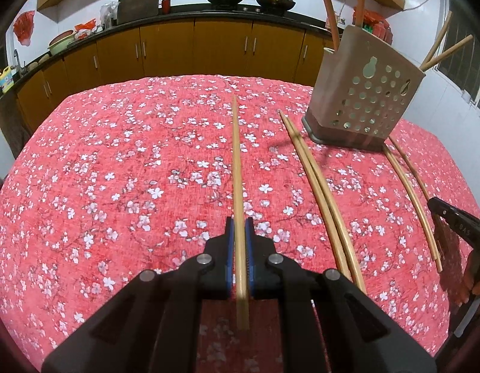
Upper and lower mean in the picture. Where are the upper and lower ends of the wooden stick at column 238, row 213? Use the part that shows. column 234, row 95 and column 243, row 329
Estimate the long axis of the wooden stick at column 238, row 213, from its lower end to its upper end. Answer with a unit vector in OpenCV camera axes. (-0.04, -0.79, 0.62)
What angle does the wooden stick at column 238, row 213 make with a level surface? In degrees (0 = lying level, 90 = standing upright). 2 deg
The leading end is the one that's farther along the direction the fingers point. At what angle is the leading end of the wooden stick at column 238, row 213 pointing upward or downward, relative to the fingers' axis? 34 deg upward
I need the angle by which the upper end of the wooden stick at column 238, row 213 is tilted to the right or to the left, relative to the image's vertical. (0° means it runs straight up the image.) 2 deg to the left
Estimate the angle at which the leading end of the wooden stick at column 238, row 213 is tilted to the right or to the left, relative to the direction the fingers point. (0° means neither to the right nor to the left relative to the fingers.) 2 deg to the left
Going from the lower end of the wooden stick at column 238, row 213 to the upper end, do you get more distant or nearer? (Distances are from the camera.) More distant
